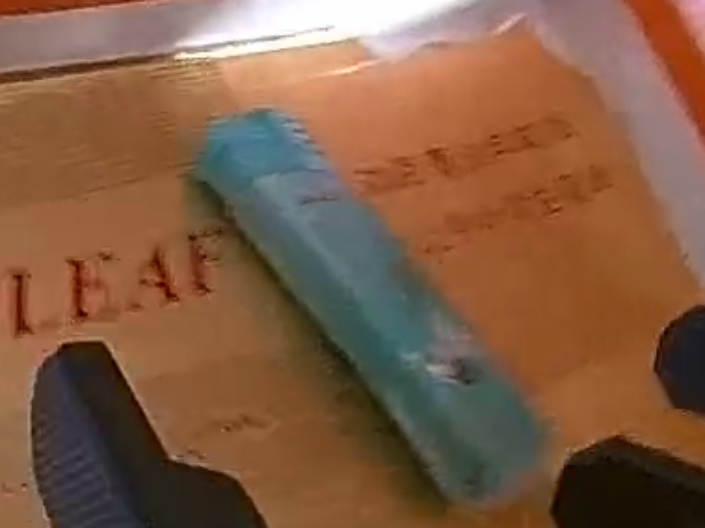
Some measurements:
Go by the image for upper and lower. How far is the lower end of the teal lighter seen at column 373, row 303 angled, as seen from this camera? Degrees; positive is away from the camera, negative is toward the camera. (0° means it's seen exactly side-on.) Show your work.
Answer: Ends: lower column 519, row 492; upper column 218, row 117
Axis, upper to lower (right, down, forward): [0.65, 0.75, -0.11]
Result: -4
